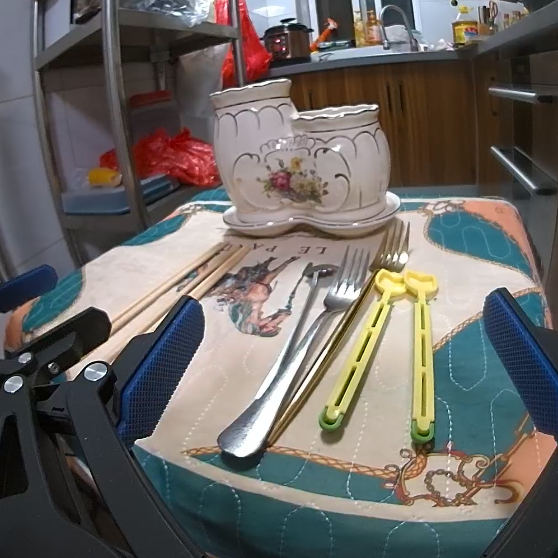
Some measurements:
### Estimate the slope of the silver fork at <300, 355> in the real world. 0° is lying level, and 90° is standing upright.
2 degrees

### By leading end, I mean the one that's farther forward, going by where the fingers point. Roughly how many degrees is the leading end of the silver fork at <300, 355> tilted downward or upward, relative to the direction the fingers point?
Upward by 5 degrees

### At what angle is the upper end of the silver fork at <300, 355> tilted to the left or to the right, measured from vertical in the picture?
To the right by 33 degrees

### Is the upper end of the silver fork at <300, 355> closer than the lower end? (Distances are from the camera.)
No

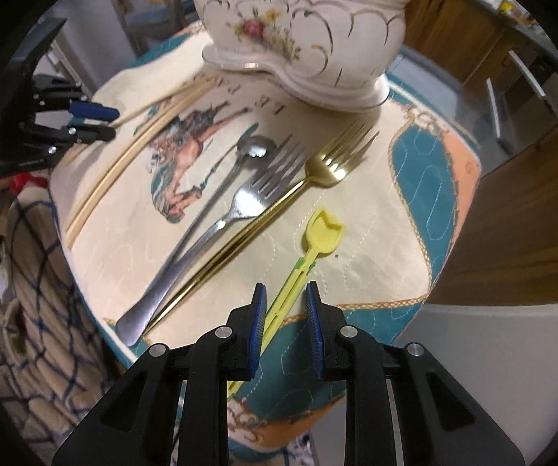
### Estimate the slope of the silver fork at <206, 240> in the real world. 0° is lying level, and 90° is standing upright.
1 degree

